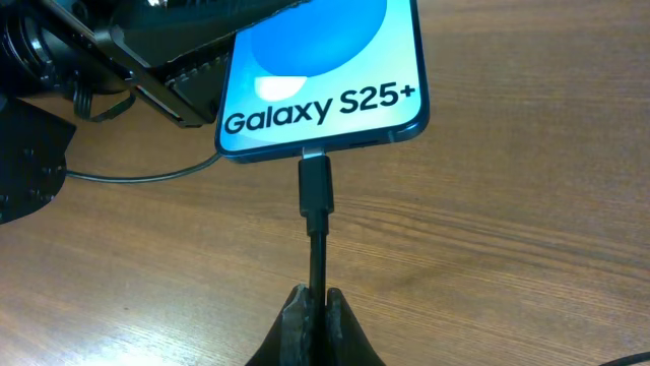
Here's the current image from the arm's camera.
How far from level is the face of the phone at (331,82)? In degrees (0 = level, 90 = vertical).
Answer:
2°
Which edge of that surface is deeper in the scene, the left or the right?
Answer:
The left edge
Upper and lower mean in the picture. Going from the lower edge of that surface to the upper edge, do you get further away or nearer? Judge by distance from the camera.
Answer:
Further away
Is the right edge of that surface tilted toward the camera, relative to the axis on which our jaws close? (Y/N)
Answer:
Y
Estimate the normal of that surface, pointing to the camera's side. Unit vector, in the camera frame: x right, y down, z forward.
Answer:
[-0.31, -0.33, -0.89]
